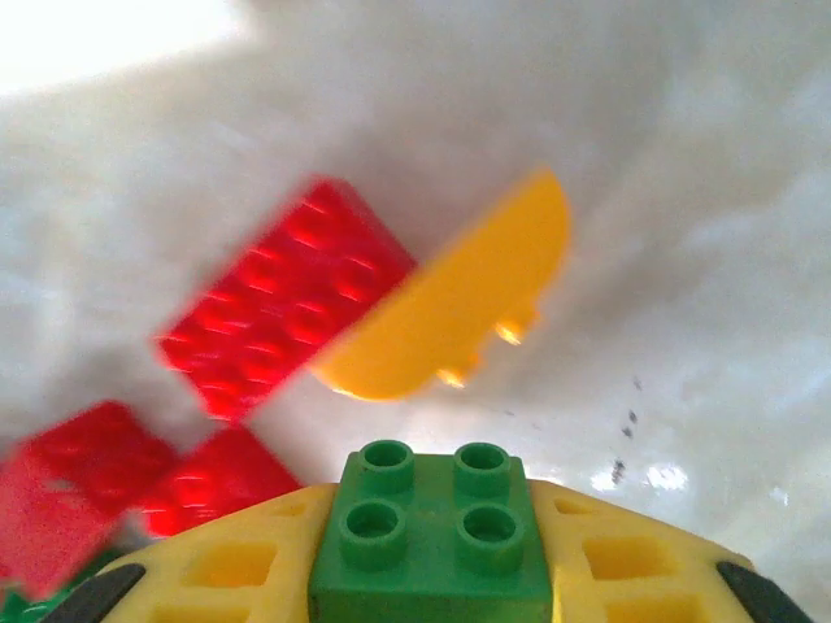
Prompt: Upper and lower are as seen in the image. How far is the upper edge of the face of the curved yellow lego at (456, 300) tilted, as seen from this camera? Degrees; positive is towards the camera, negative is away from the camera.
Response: 13

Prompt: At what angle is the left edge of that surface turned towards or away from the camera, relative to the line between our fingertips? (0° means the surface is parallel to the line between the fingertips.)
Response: 8 deg away

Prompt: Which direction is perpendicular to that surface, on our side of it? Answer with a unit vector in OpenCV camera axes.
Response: x=-0.13, y=0.24, z=-0.96

